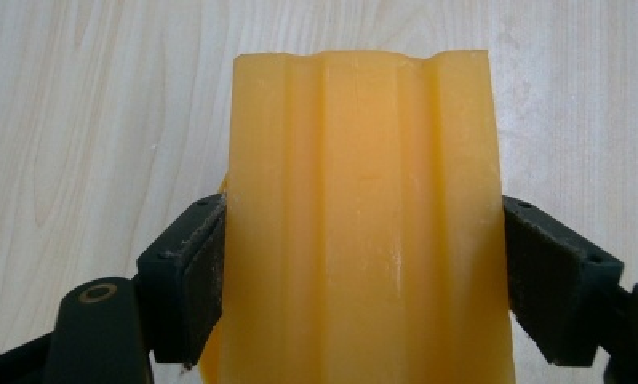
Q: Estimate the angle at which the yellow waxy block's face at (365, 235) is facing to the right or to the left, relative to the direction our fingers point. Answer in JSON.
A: {"direction": "left", "degrees": 1}
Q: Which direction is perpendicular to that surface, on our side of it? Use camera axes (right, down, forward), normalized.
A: x=-0.04, y=-0.16, z=-0.99
